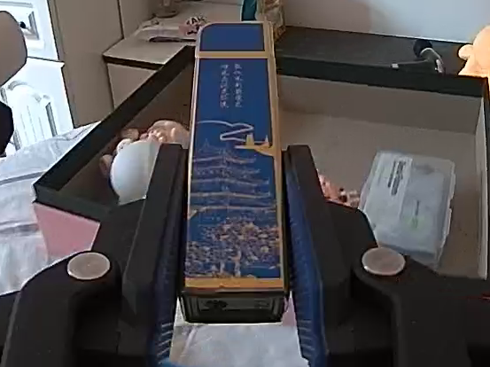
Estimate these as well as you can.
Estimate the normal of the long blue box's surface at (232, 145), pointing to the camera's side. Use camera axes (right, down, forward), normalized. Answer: x=0.00, y=-0.61, z=-0.79
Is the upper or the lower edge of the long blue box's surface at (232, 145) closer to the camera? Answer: Lower
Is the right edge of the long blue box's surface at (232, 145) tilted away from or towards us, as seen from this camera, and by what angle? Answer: 1 degree towards
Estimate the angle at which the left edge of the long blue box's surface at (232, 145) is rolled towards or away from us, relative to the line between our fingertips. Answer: 1 degree away
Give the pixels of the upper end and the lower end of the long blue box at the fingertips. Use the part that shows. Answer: (235, 22) and (234, 322)
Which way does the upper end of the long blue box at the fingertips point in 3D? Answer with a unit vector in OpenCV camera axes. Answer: x=-0.01, y=-0.79, z=0.61
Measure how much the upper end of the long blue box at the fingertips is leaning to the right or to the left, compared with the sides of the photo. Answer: 0 degrees
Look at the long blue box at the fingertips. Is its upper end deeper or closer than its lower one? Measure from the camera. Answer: Deeper
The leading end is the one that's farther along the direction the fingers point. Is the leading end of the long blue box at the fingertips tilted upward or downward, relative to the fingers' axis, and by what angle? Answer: 21 degrees up
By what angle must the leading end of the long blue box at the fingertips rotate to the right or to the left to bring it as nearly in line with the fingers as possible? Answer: Turn it 1 degree left
